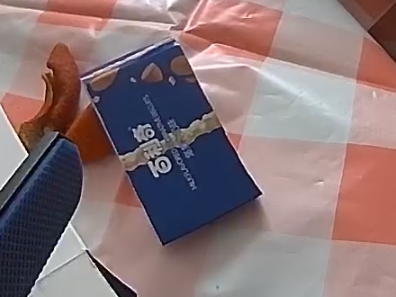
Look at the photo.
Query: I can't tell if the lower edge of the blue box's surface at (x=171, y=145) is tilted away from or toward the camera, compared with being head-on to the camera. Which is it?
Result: Toward the camera
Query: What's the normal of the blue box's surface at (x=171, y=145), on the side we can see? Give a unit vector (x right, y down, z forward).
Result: x=0.01, y=-0.29, z=-0.96
